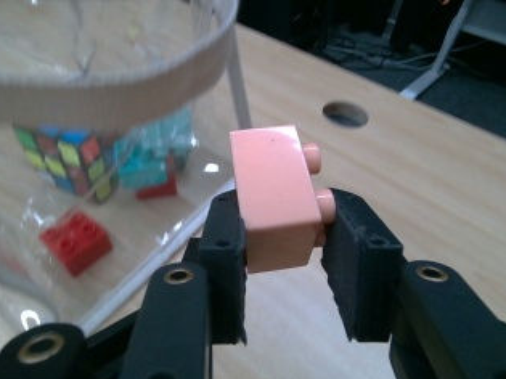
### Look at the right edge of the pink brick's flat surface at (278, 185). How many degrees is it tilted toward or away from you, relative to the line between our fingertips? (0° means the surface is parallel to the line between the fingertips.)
2 deg toward

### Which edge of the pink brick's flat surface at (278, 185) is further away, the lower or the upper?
upper

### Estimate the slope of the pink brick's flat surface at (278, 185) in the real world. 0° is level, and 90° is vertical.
15 deg

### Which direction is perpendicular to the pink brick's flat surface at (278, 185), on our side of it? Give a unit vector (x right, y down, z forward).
(-0.03, -0.47, -0.88)

